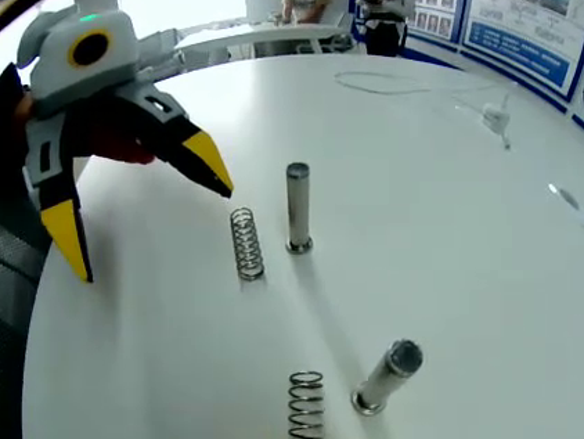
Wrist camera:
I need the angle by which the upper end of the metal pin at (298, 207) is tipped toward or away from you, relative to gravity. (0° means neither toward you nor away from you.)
1 degree toward.
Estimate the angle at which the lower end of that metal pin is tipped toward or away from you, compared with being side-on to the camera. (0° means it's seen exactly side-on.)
42 degrees away.
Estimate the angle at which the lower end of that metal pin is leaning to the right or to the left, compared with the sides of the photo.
2 degrees right.
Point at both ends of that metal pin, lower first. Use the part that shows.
(300, 252) and (297, 162)
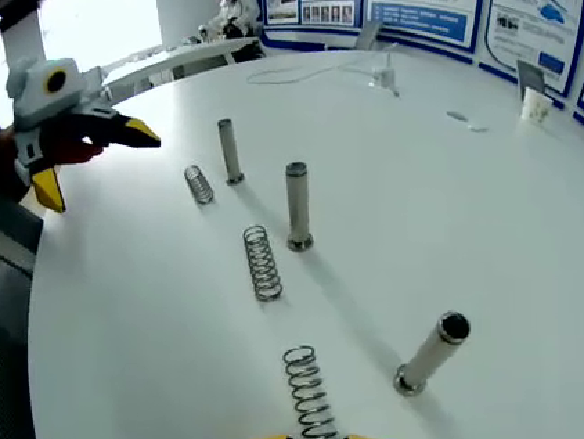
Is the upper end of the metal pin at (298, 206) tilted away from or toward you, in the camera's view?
Toward.
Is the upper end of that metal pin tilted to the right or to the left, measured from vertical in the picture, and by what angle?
3 degrees left.
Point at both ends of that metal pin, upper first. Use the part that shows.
(296, 162) and (301, 251)
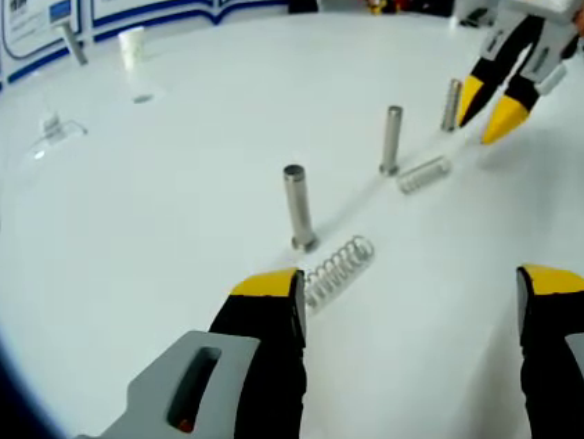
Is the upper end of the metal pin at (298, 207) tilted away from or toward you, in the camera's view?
Toward.
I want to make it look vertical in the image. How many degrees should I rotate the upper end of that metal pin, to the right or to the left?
Turn it 9 degrees right.
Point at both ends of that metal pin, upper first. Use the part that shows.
(292, 165) and (306, 250)
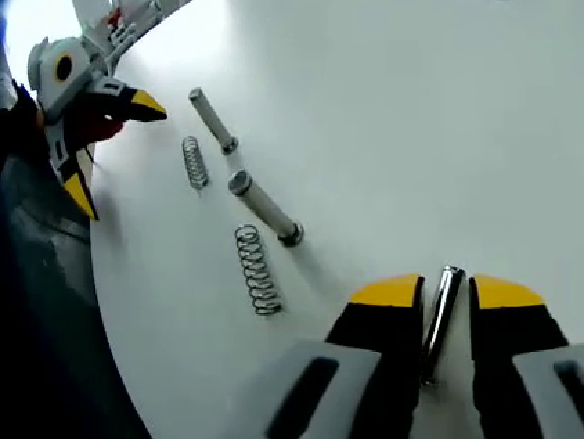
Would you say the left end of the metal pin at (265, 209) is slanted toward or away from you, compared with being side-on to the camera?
Toward.
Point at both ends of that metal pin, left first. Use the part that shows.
(233, 175) and (300, 241)
